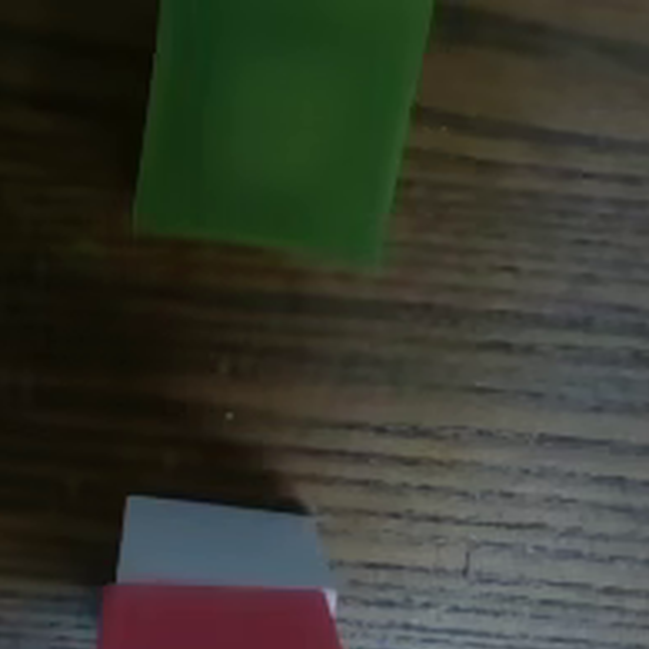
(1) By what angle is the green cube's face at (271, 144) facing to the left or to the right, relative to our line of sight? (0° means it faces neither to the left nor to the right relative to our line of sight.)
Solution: Right by 6 deg.
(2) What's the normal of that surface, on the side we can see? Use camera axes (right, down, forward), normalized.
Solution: [0.14, 0.15, -0.98]
